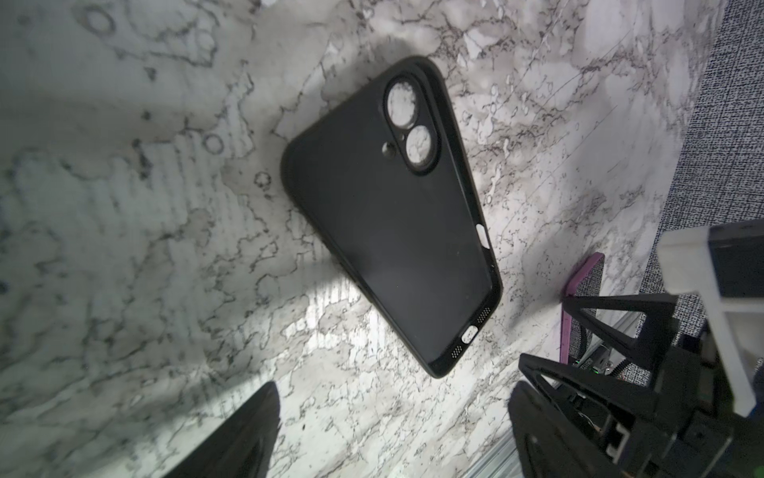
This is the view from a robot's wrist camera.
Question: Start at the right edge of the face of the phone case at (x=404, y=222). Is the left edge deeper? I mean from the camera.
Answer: No

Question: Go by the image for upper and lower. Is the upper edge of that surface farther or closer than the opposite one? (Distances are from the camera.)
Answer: Closer

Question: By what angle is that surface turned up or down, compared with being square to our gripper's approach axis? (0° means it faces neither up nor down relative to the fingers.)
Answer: 9° up

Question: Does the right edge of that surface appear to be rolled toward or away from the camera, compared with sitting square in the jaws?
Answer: Away

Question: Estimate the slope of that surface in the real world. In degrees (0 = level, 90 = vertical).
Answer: 0°

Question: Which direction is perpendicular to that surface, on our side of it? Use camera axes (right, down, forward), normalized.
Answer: (0.55, 0.24, -0.80)

